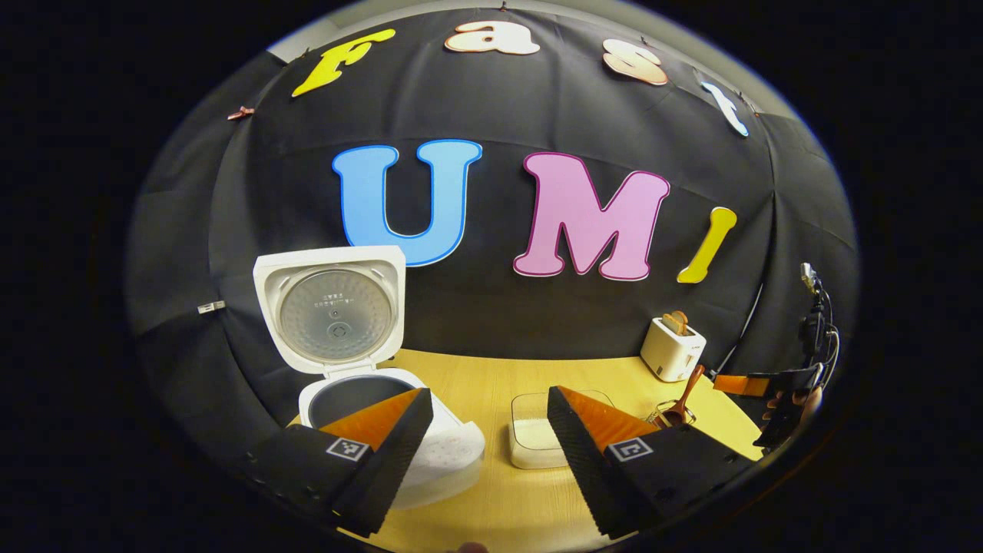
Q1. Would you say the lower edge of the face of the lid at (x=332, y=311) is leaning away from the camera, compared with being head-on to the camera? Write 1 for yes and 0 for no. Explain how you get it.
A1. Normal (right, down, forward): [0.64, 0.37, -0.67]
Result: 1

